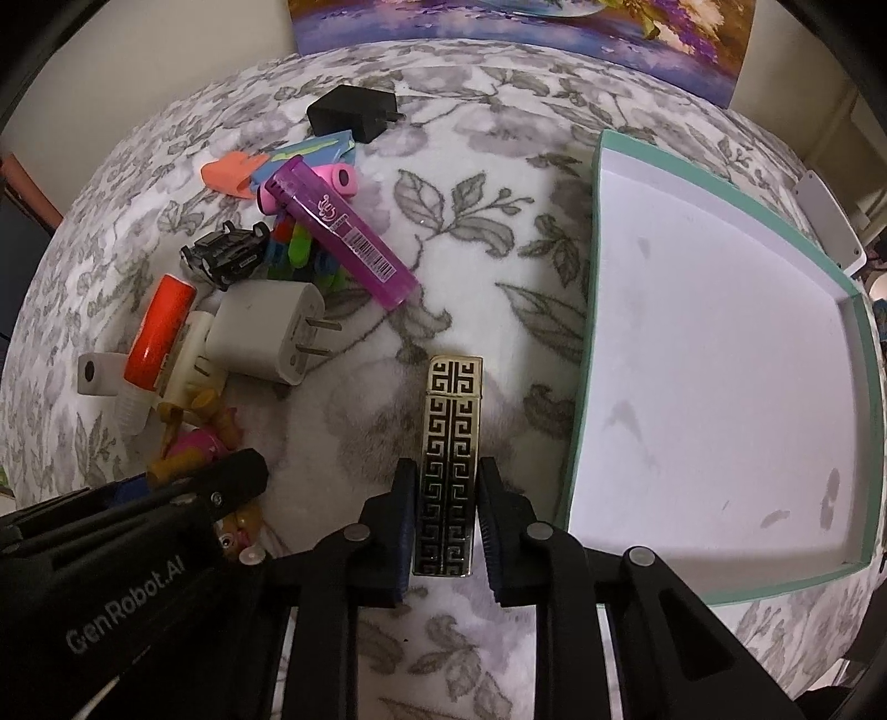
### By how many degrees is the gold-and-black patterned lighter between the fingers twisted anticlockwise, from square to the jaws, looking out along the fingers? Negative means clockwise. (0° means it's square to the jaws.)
-3

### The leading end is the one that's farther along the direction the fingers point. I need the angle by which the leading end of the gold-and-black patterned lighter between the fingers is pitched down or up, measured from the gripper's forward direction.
Up by 61 degrees

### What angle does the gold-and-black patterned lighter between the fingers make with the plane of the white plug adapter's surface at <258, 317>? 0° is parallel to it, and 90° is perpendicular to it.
0 degrees

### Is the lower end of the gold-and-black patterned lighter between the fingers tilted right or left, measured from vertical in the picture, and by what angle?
Left by 2 degrees

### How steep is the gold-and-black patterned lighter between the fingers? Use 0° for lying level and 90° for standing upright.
1 degree

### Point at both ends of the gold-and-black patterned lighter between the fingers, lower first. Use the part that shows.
<443, 576> and <452, 355>

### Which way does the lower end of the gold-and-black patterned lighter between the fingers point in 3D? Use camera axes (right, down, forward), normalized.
(-0.04, 0.95, -0.31)

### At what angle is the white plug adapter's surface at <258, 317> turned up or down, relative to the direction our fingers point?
Up by 30 degrees

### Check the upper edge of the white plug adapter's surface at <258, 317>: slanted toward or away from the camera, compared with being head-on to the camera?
Away from the camera

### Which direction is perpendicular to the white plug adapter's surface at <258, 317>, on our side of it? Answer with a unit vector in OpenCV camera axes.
(-0.04, -0.31, -0.95)

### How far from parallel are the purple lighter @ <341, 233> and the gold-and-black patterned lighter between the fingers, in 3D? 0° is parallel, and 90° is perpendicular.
63 degrees

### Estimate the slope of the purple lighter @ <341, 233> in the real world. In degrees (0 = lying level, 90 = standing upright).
43 degrees

